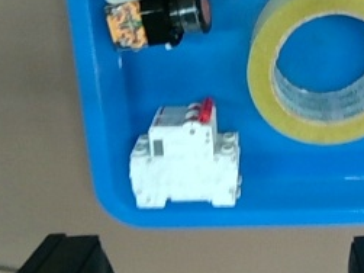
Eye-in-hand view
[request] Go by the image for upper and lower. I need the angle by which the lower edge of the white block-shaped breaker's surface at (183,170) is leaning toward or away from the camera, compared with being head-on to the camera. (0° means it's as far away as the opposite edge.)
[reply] 30° away
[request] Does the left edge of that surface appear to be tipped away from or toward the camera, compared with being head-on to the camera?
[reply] away
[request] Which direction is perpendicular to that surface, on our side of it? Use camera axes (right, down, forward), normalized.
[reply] [-0.13, 0.44, -0.89]
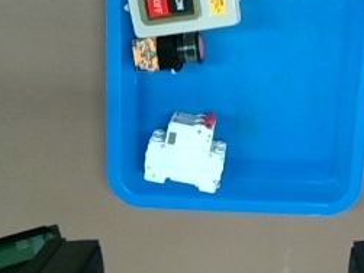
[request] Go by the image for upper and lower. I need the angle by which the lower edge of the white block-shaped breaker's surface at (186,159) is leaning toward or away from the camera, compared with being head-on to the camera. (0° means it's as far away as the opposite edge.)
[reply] 20° away
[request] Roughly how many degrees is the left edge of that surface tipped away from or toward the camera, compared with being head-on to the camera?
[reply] 5° away
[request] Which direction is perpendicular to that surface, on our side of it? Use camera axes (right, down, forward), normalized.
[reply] [-0.09, 0.30, -0.95]
